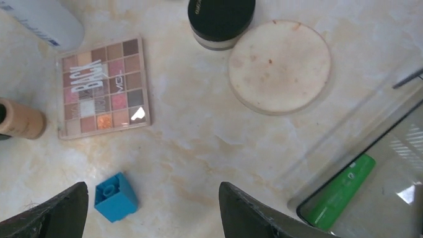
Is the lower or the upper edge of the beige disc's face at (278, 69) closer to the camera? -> lower
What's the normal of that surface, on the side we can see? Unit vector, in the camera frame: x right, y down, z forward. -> [-0.08, -0.22, -0.97]
